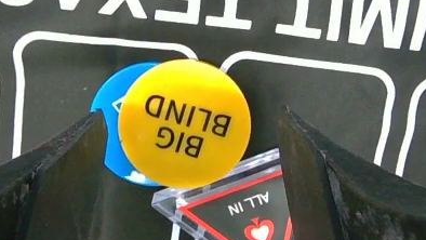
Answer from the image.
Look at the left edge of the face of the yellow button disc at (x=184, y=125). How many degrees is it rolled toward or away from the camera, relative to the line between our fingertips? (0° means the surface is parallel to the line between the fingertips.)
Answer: toward by 2°
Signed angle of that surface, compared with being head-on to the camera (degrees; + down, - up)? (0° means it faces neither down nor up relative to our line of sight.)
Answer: 17
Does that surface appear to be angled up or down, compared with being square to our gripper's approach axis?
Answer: up
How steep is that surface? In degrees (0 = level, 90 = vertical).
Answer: 2°
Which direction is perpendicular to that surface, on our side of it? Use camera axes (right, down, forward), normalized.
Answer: x=0.04, y=0.28, z=-0.96
